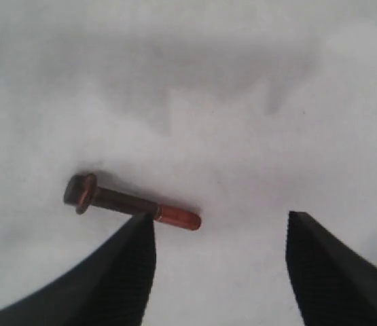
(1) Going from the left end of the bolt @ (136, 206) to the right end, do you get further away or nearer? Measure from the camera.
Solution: further away
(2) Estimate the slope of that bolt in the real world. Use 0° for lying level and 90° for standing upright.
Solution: 10 deg
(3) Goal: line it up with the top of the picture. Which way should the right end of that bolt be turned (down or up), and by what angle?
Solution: turn it up by 14 deg
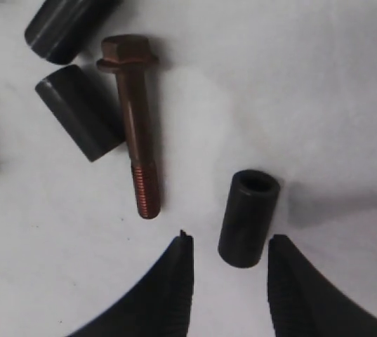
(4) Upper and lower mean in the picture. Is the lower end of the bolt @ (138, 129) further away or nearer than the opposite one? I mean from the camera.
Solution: further away
